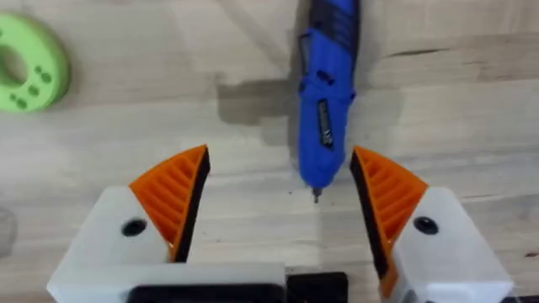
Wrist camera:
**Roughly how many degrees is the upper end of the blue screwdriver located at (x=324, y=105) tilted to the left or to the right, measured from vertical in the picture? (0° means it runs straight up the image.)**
4 deg right

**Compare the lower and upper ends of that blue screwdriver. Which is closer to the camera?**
Upper

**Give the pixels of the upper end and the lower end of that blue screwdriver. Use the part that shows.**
(x=332, y=0) and (x=317, y=202)

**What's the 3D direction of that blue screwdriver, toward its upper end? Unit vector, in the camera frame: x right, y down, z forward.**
[0.01, -0.94, -0.34]

